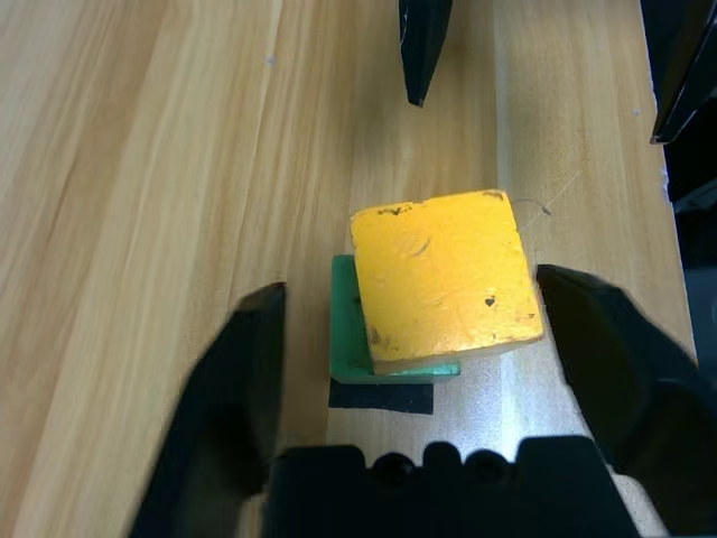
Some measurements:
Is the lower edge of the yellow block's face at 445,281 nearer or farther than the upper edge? Nearer.
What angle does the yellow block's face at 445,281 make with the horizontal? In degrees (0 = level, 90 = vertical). 2 degrees.
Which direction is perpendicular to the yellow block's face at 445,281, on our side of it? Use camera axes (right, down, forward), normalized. x=-0.07, y=-0.30, z=-0.95
